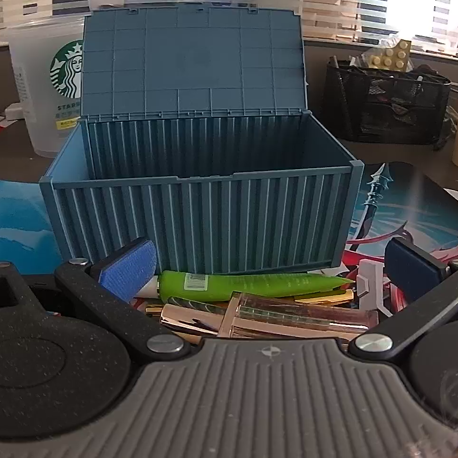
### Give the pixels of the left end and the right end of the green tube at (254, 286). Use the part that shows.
(157, 286) and (350, 280)

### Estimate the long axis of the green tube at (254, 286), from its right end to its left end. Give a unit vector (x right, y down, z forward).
x=-1.00, y=0.01, z=-0.06

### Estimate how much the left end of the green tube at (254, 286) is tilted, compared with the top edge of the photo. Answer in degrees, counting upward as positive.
-2

